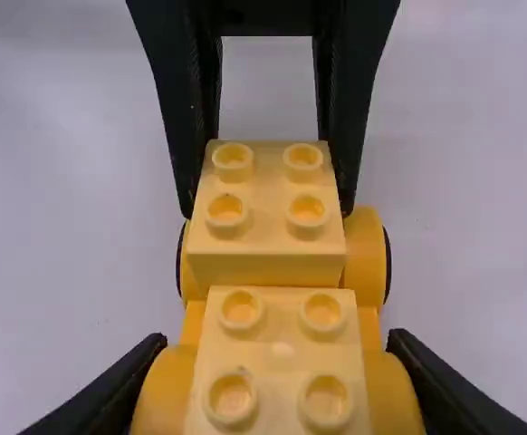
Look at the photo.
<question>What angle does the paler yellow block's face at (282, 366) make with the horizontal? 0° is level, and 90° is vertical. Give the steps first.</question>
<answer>Normal (right, down, forward): x=-0.04, y=-0.67, z=-0.74
Up: x=-0.04, y=-0.67, z=-0.74
Result: 0 degrees</answer>
